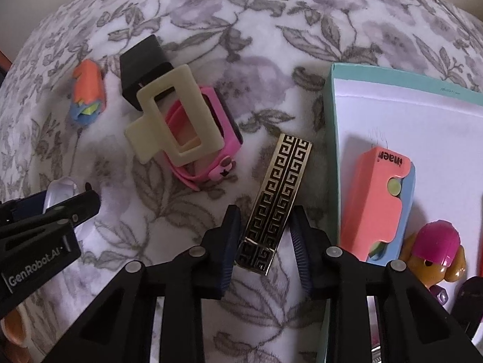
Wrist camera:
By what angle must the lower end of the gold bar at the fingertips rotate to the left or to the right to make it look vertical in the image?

Turn it right by 20 degrees.

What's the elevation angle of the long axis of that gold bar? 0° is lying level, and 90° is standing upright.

0 degrees.

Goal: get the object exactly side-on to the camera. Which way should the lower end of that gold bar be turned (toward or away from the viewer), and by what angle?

Turn it away from the viewer by 3 degrees.

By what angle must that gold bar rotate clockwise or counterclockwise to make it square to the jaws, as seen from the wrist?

Turn it CCW by 23 degrees.

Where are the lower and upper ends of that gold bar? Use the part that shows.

<248, 269> and <297, 137>

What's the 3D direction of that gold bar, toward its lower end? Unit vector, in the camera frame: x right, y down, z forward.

(-0.37, 0.93, -0.09)

